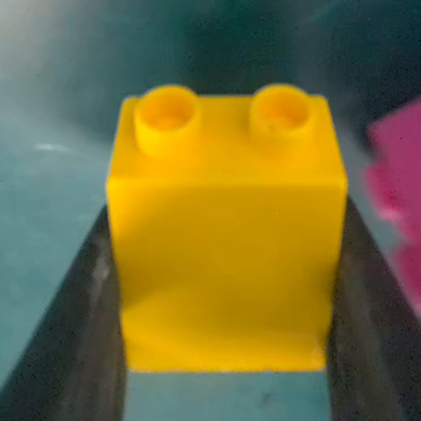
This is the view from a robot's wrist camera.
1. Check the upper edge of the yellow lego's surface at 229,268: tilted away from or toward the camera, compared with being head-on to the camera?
Toward
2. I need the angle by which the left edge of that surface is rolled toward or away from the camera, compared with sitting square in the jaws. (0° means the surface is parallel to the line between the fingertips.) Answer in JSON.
{"direction": "away", "degrees": 1}
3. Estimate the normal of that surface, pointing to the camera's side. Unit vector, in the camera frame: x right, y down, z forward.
x=-0.01, y=0.69, z=-0.72
